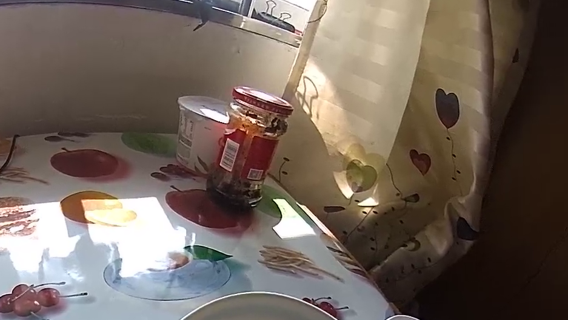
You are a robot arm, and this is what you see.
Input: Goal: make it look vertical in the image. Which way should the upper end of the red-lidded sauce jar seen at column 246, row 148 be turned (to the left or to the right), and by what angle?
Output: turn it 18 degrees left
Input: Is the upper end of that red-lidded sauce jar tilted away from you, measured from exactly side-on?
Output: no
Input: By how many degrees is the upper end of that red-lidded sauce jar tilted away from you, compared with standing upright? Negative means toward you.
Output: 0
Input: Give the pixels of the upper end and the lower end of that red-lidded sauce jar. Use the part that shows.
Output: column 265, row 92 and column 227, row 205
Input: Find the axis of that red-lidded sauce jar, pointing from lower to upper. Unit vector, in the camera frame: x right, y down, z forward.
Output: (0.37, -0.88, -0.29)
